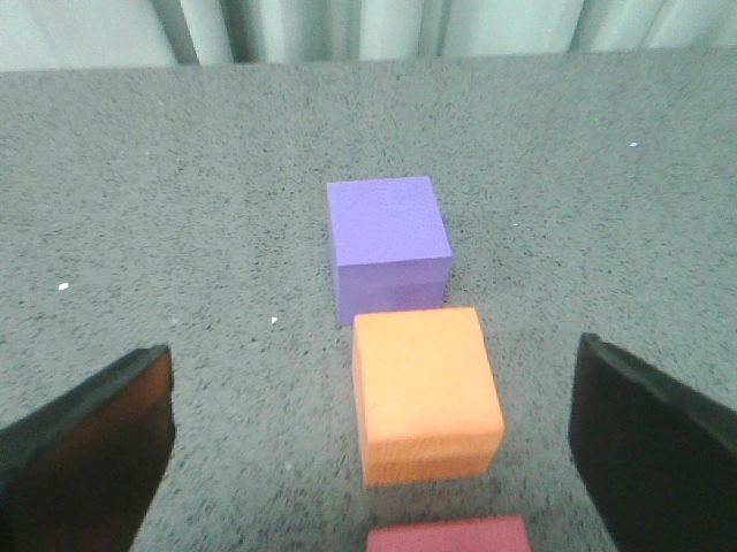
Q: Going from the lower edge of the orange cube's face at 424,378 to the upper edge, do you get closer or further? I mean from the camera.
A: Further.
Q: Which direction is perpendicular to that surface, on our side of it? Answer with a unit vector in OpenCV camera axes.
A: (0.02, -0.59, -0.81)
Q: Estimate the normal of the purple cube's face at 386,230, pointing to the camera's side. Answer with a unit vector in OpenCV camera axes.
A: (0.02, -0.58, -0.82)
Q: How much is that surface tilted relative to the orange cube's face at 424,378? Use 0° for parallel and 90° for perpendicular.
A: 1°.
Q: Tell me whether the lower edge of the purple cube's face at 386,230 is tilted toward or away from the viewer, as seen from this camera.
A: Toward.
